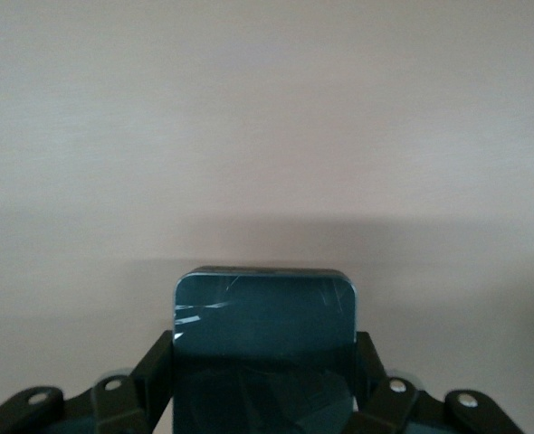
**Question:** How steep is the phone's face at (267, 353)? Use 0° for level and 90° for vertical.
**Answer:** 7°

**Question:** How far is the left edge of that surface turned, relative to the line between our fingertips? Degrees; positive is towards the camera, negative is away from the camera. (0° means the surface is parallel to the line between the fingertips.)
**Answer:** 0

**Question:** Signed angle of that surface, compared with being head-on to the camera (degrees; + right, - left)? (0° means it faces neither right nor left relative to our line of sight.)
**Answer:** -4

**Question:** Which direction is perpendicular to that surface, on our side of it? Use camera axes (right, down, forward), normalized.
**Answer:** x=-0.07, y=0.01, z=-1.00

